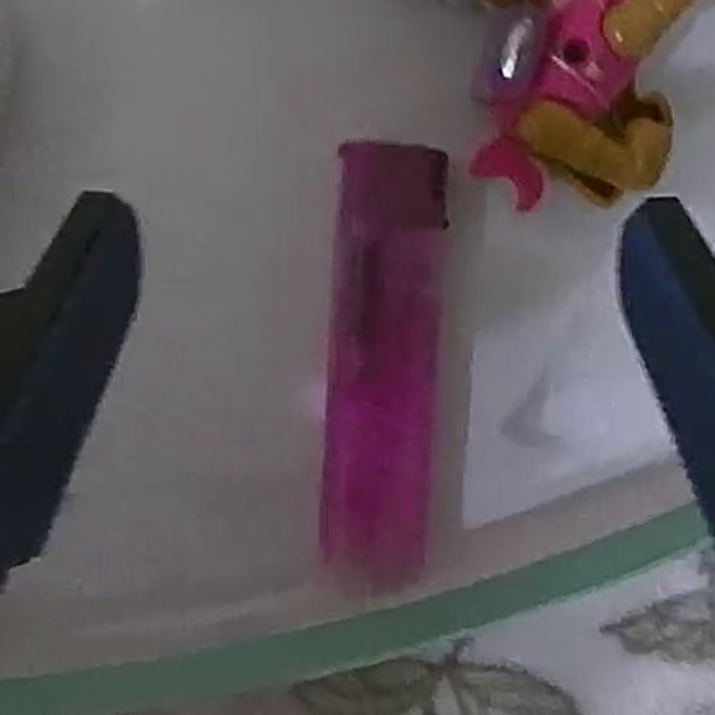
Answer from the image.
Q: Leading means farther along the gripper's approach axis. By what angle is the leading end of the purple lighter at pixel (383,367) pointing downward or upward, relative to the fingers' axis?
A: 57 degrees up.
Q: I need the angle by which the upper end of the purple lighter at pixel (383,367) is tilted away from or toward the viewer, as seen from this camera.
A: 7 degrees toward.
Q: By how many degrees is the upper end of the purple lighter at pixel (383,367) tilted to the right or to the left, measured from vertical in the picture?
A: 4 degrees right.
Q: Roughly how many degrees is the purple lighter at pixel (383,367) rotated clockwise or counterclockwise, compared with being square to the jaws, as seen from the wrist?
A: 4 degrees CW.
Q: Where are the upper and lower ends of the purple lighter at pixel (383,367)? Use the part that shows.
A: (397,142) and (367,589)
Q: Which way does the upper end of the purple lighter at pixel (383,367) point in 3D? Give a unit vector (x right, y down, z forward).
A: (0.07, -0.99, -0.10)
